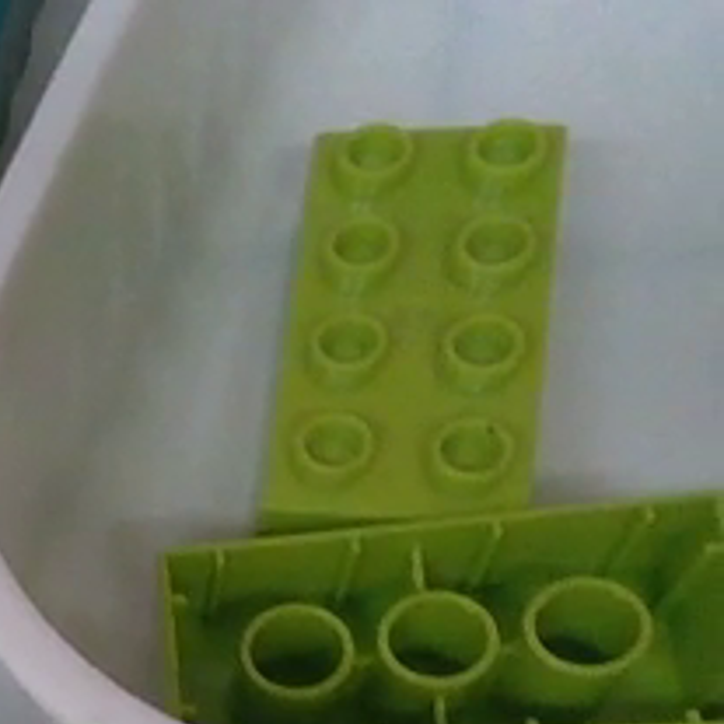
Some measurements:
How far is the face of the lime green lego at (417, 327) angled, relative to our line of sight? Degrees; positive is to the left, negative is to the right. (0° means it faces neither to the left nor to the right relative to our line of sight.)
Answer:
-11
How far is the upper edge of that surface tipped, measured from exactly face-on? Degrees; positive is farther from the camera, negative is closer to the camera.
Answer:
39
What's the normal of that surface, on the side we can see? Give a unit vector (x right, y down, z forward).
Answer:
x=0.13, y=-0.60, z=-0.79
